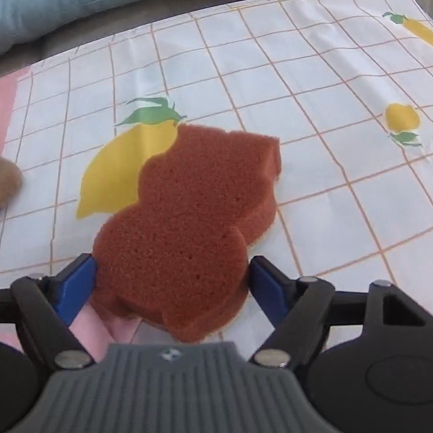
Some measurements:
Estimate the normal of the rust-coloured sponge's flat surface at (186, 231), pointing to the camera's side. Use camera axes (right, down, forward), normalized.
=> (-0.07, -0.51, -0.86)
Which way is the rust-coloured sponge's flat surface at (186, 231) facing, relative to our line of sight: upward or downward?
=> Upward
